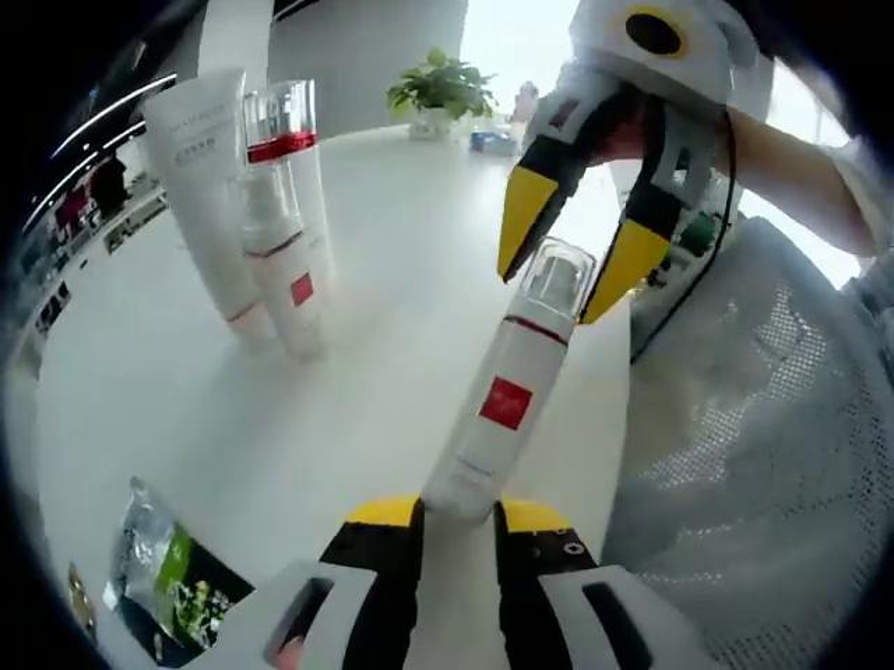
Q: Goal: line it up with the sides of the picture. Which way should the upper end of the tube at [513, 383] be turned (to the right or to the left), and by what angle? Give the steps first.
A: Ends: upper [572, 245]; lower [445, 517]
Result: turn it to the left by 25°
